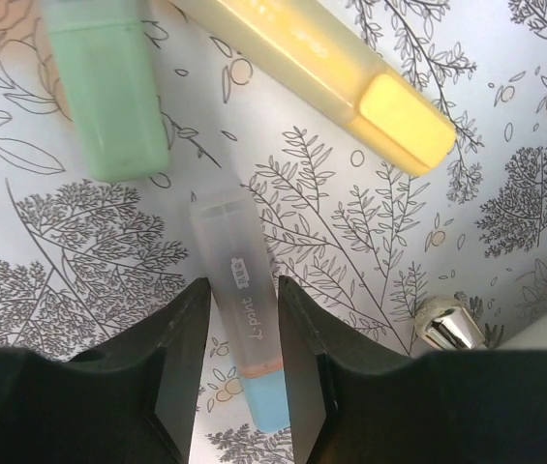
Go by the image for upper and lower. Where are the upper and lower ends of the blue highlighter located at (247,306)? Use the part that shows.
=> (221,192) and (276,431)
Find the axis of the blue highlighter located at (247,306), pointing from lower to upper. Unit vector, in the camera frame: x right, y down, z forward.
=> x=-0.17, y=-0.92, z=-0.36
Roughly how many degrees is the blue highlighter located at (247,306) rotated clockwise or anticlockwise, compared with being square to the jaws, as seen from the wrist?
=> anticlockwise by 13 degrees
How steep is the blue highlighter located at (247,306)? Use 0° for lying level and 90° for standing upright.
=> 8 degrees
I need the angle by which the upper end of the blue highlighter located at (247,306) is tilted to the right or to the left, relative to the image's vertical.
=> left by 13 degrees
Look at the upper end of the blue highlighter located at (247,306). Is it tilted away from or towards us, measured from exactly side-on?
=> towards
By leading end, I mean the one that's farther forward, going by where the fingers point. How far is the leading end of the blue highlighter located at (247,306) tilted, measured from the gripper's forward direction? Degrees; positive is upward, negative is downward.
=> 62
